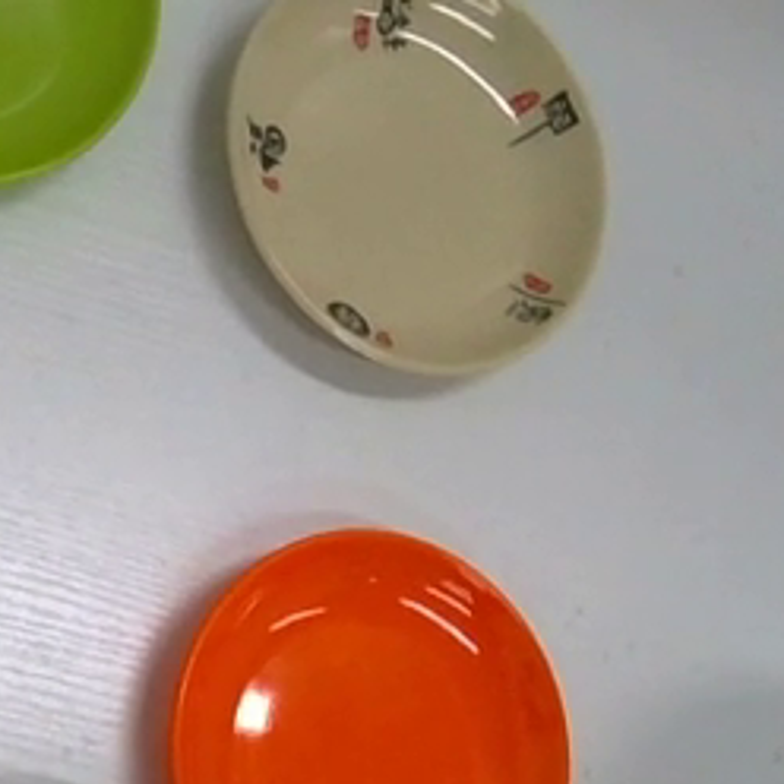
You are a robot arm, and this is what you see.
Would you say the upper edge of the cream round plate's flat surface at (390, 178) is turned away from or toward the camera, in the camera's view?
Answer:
away
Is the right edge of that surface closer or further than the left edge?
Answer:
further
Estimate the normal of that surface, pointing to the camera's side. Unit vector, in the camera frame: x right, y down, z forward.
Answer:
(0.59, -0.32, -0.74)
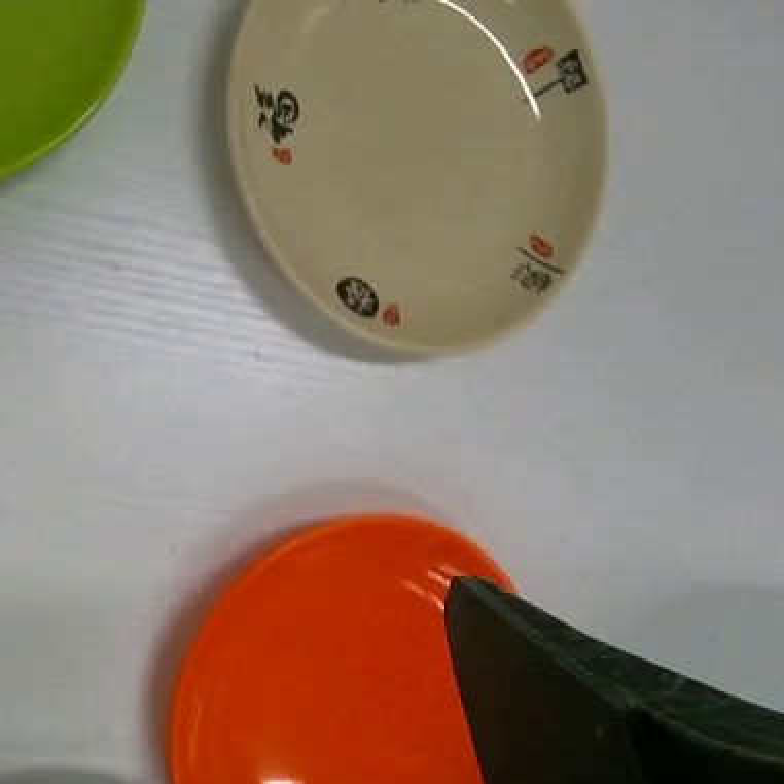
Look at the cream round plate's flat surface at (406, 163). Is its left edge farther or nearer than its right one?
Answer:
nearer
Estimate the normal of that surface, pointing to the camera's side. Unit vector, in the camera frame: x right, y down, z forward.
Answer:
(0.50, -0.03, -0.87)
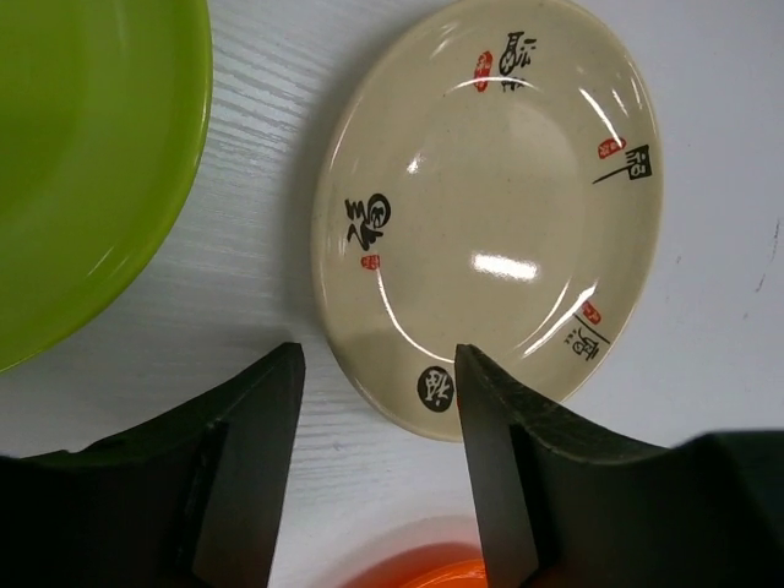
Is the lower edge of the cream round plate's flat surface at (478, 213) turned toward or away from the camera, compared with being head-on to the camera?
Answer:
away
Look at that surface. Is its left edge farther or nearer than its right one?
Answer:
nearer
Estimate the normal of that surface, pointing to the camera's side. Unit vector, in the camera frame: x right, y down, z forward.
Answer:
(0.47, 0.25, -0.85)
